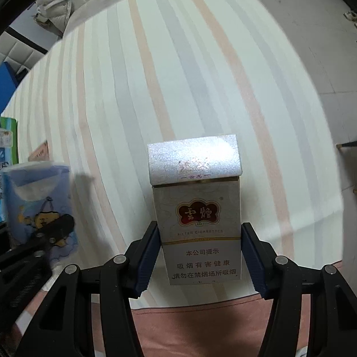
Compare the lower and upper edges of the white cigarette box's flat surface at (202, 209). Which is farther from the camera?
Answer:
The lower edge.
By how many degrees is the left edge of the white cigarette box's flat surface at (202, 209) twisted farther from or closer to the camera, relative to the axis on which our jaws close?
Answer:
Farther from the camera by 1 degree.
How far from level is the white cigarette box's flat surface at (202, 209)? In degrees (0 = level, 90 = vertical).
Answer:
5 degrees.
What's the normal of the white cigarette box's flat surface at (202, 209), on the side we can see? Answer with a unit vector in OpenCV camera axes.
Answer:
x=-0.13, y=0.12, z=-0.98
